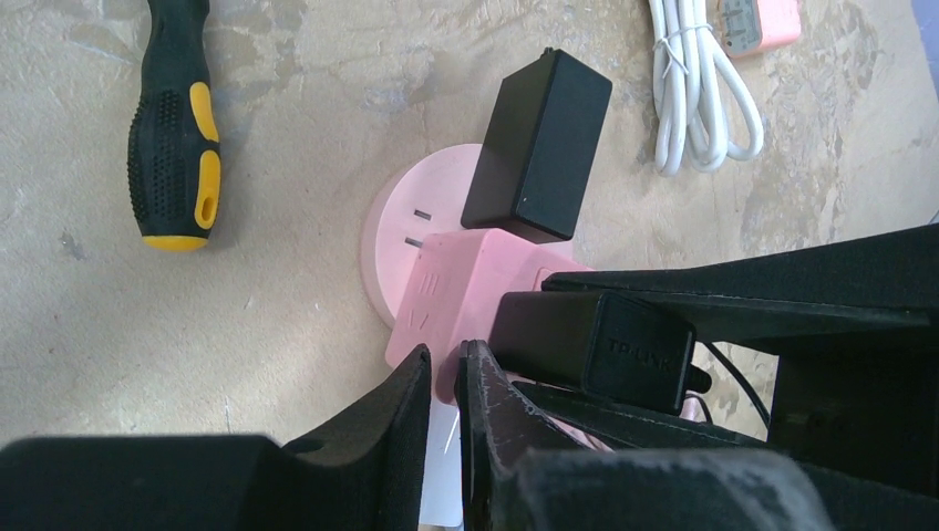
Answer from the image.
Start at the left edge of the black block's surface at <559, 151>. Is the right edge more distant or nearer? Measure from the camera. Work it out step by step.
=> Normal (right, down, forward): (0.39, -0.01, -0.92)
Result: More distant.
